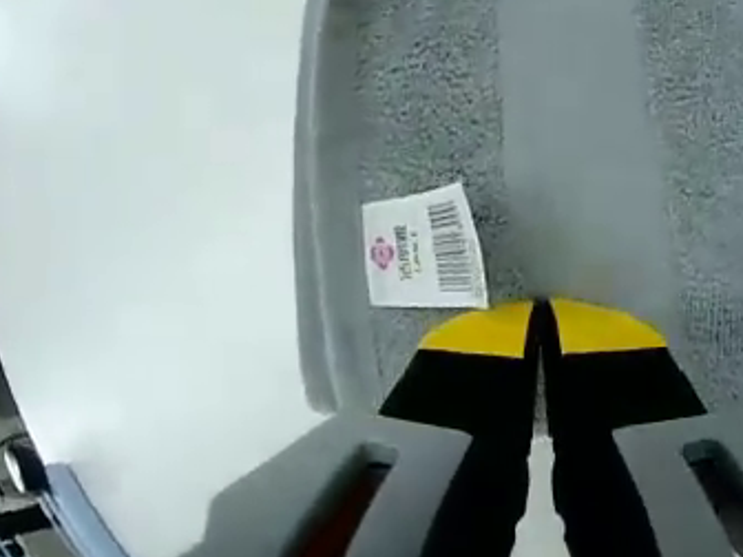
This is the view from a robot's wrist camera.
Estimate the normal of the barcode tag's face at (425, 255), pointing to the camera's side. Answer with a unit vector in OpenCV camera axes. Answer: (-0.55, 0.12, -0.83)
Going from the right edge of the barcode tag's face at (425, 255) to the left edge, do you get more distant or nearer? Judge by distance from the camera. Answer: more distant
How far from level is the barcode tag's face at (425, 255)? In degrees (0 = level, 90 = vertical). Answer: 6 degrees
